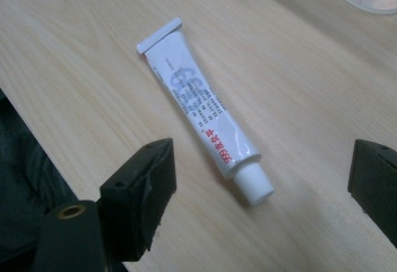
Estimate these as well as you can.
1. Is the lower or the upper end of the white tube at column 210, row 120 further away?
the upper end
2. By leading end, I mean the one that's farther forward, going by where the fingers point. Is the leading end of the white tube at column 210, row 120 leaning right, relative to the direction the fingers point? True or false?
false
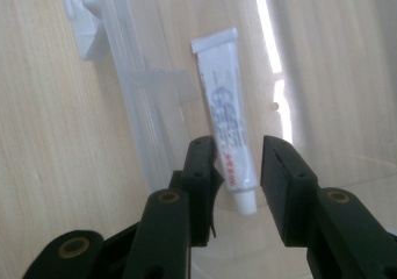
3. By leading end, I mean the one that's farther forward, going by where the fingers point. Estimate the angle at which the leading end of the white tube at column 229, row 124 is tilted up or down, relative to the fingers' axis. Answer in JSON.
{"direction": "up", "degrees": 73}
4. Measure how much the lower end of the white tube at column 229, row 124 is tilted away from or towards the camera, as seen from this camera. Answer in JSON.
{"direction": "towards", "degrees": 2}
